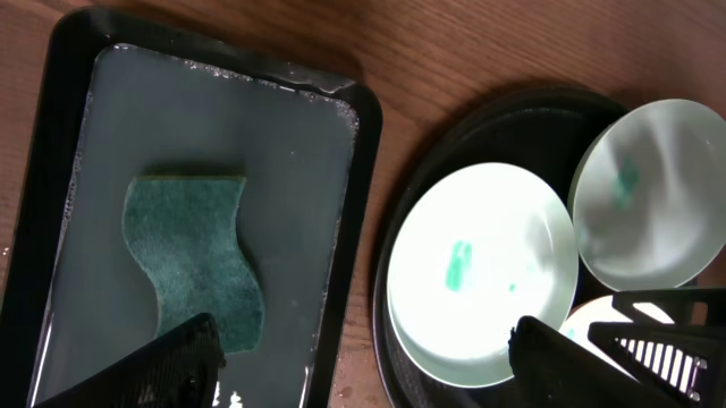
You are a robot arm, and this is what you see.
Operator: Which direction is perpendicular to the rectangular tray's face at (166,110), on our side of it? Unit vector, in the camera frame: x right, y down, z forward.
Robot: (0.31, 0.05, -0.95)
